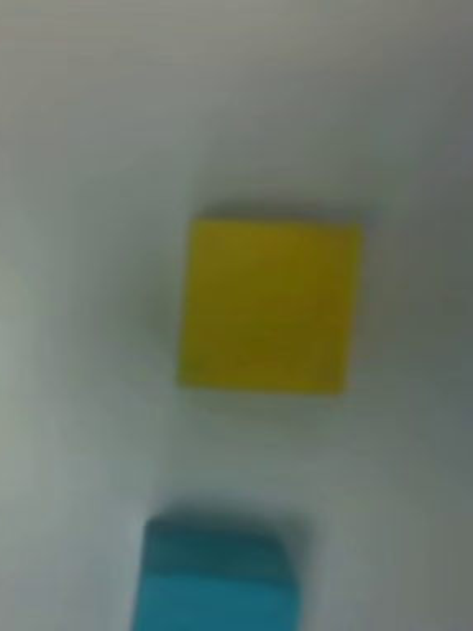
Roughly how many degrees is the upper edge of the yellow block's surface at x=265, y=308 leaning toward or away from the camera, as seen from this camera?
toward by 1 deg
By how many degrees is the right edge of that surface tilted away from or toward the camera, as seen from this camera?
away by 6 deg
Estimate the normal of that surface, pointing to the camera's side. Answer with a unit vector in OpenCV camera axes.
x=0.08, y=0.02, z=-1.00
